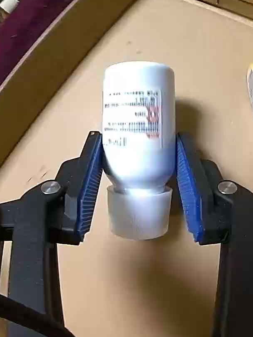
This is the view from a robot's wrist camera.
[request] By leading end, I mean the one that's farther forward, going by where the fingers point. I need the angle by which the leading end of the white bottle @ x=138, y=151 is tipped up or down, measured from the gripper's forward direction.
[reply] Up by 69°.
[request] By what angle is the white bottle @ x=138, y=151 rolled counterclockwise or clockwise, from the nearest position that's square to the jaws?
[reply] 0°.
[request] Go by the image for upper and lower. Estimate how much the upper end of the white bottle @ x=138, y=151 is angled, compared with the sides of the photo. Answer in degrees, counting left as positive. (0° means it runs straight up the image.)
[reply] 0
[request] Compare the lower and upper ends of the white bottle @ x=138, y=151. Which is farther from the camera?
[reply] The lower end.
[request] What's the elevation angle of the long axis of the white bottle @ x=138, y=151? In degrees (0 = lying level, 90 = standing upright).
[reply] 22°.
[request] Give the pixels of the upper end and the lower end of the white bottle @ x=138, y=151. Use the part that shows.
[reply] x=139, y=61 and x=138, y=239
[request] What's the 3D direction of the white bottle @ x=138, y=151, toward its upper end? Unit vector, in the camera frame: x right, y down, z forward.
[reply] [0.00, -0.97, -0.26]
